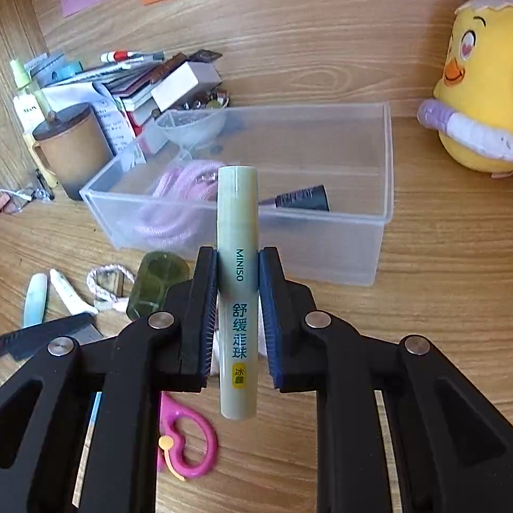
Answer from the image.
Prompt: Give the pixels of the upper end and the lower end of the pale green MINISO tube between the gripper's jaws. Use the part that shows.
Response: (239, 165) and (238, 420)

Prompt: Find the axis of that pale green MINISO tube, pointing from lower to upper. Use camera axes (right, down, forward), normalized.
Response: [0.00, -1.00, -0.09]

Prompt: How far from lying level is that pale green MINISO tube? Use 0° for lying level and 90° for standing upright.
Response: 45 degrees.

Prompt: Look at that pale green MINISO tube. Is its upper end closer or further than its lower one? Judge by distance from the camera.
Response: Closer.

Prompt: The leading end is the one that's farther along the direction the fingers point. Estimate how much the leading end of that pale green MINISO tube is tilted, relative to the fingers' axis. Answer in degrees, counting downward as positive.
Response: -66

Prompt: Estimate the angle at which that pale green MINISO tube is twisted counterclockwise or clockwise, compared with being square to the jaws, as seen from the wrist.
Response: 0 degrees.

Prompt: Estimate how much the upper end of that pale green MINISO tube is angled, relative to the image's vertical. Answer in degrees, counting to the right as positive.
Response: 0

